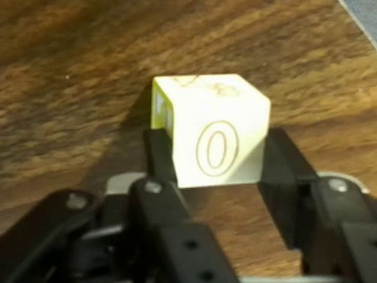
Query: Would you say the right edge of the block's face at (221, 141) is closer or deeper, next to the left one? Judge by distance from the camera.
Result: Deeper
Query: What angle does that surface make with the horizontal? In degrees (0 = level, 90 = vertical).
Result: 8 deg
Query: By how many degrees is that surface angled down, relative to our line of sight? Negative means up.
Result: 21
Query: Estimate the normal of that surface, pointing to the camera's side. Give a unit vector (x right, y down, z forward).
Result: [0.32, 0.33, -0.89]
